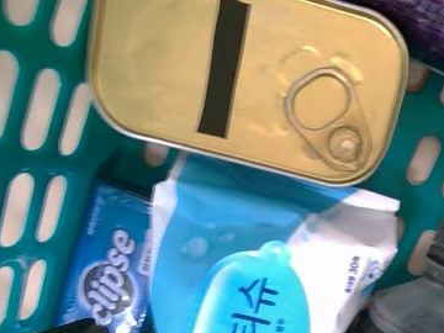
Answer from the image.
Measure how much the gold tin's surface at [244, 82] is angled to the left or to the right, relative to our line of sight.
Left by 7 deg

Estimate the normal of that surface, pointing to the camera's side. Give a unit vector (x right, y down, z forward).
[-0.18, 0.02, -0.98]

